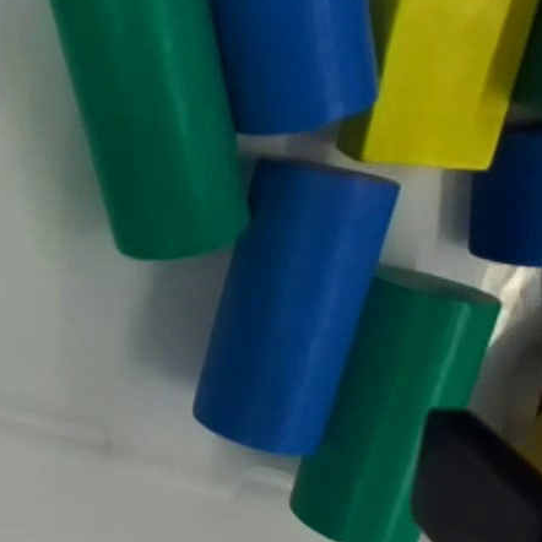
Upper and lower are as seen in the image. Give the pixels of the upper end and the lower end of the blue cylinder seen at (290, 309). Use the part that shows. (325, 166) and (256, 449)
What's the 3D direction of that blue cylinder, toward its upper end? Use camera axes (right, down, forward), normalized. (0.21, -0.97, -0.13)
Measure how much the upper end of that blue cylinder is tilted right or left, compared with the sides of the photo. right by 14 degrees
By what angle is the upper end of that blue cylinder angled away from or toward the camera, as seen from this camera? toward by 10 degrees
